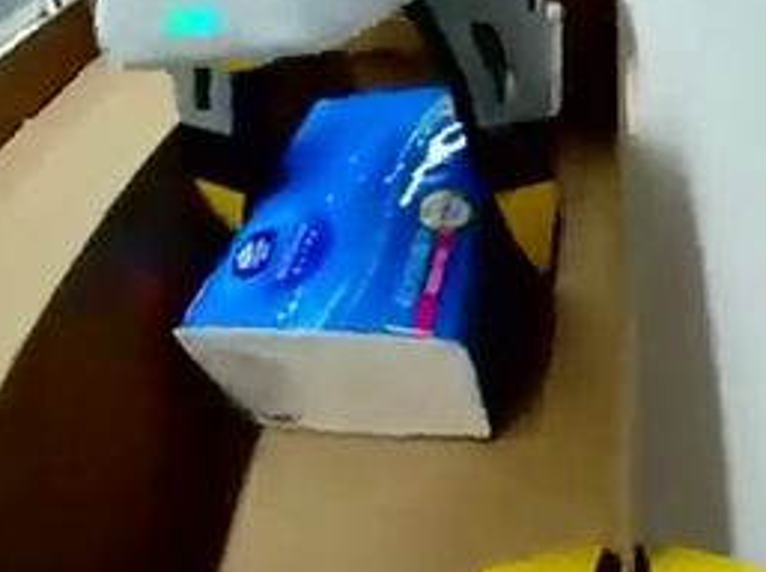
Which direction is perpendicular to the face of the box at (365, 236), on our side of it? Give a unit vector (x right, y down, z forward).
x=-0.27, y=-0.66, z=-0.70
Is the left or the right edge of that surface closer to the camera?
The right edge.
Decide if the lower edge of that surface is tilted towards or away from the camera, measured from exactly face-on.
Towards the camera.
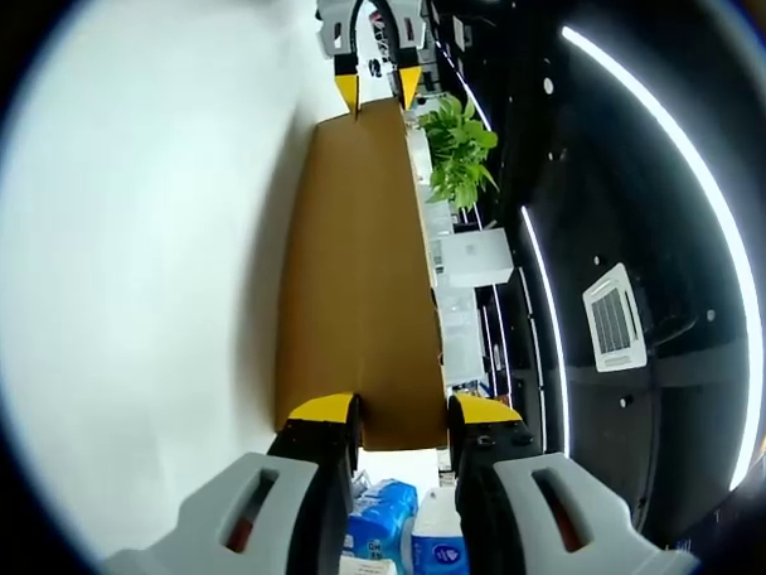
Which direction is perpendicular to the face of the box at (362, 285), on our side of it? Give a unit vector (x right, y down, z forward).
x=-0.32, y=-0.38, z=-0.87
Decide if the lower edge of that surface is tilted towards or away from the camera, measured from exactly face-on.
Towards the camera.
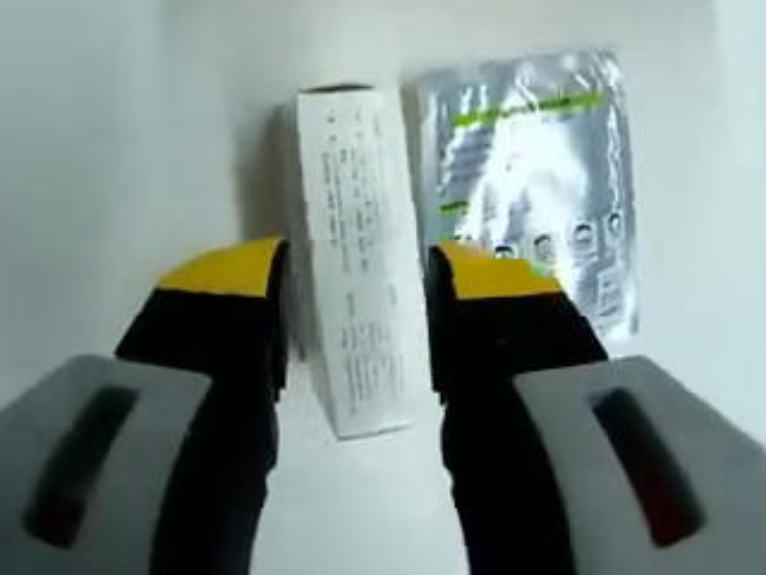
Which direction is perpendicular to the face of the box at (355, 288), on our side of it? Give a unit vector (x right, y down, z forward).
x=0.27, y=0.29, z=-0.92
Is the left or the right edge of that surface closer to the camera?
The left edge.
